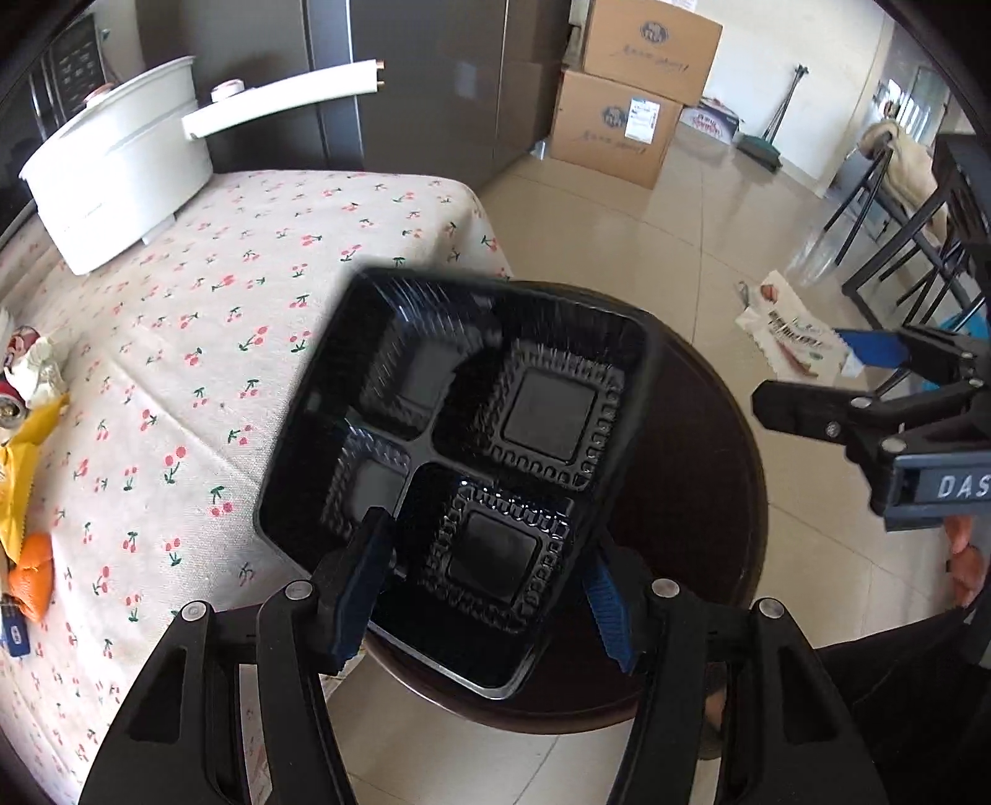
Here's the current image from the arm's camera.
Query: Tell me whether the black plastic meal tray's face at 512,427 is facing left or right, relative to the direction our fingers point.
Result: left
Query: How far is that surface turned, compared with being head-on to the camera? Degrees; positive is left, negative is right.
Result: 15
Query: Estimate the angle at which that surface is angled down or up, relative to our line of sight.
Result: up by 7 degrees
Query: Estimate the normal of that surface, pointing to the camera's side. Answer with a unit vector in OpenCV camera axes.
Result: [-0.30, -0.18, -0.94]
